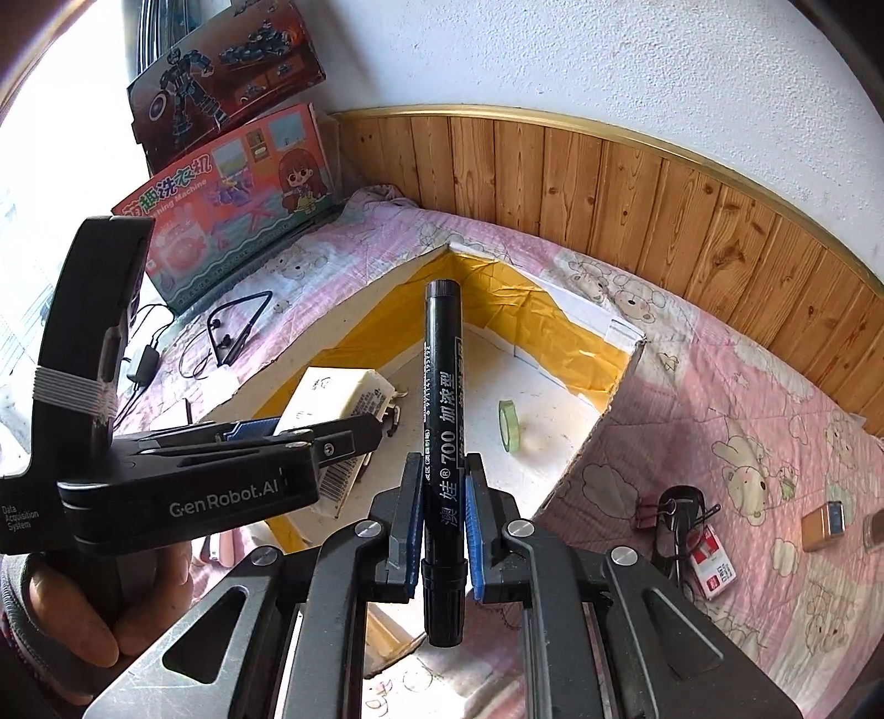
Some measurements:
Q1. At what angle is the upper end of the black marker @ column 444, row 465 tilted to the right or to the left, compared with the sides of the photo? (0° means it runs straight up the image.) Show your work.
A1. Ends: upper column 445, row 279; lower column 442, row 647
Result: 0°

